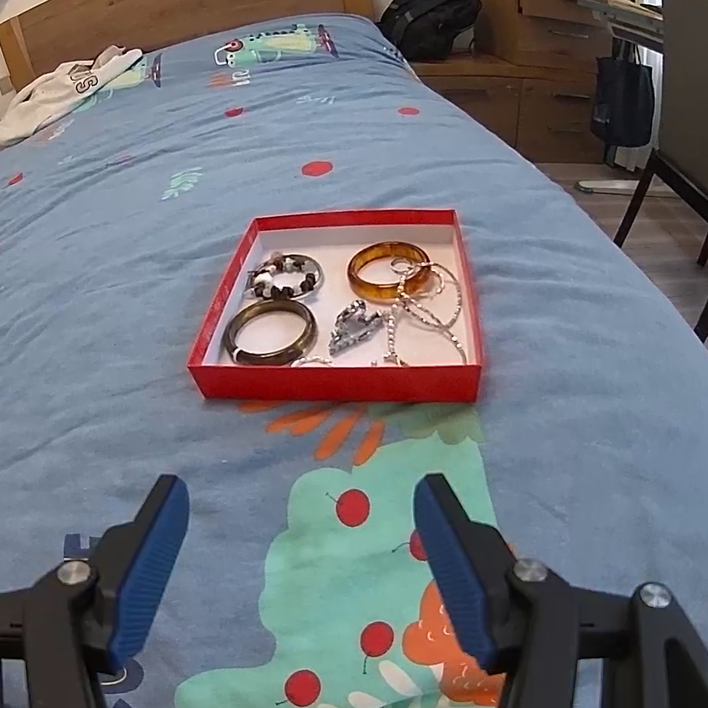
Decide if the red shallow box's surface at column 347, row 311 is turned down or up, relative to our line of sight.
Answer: up
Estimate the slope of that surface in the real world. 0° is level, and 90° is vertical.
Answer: 1 degree
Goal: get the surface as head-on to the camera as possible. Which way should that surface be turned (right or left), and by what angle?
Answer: turn it right by 8 degrees
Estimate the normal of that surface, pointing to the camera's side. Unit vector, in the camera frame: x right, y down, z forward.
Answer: (-0.08, -0.67, -0.74)
